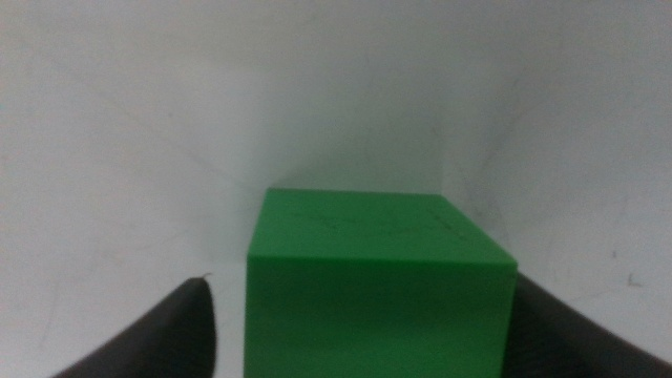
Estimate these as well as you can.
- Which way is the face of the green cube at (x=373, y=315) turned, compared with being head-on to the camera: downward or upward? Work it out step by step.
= Normal (right, down, forward): x=0.12, y=0.18, z=-0.98
Result: Down
